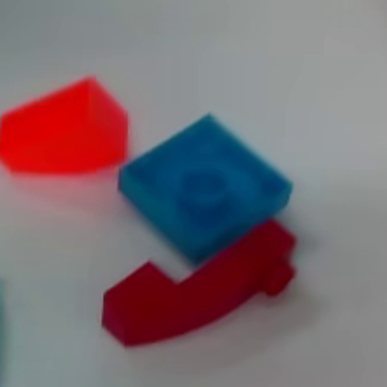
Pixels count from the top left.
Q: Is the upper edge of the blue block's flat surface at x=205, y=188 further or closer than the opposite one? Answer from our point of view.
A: Further.
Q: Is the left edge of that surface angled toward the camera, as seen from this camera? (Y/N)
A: Y
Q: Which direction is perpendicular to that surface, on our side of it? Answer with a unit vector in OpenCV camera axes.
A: (0.11, -0.61, -0.79)
